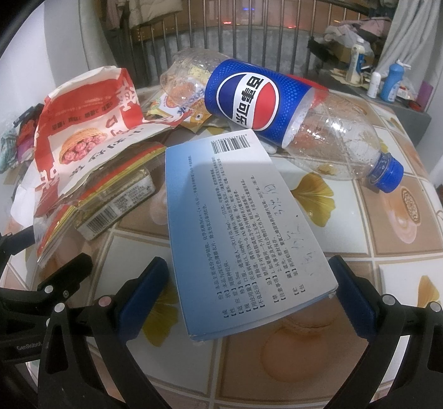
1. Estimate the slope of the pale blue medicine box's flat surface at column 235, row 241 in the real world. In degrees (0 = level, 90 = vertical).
2°
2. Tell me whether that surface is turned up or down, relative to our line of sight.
Up
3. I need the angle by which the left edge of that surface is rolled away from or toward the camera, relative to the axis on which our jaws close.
0°
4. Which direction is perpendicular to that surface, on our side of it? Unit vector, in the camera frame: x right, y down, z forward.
[-0.11, -0.59, -0.80]
